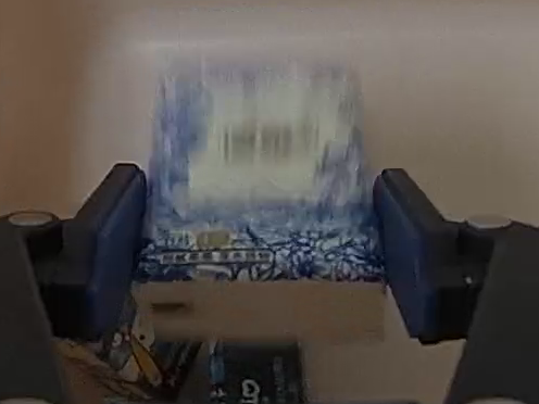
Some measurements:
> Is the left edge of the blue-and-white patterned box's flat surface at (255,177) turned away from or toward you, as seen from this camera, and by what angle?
away by 3°
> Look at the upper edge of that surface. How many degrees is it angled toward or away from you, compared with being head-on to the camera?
away by 29°
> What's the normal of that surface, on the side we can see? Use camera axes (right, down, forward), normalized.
(-0.03, -0.46, -0.89)
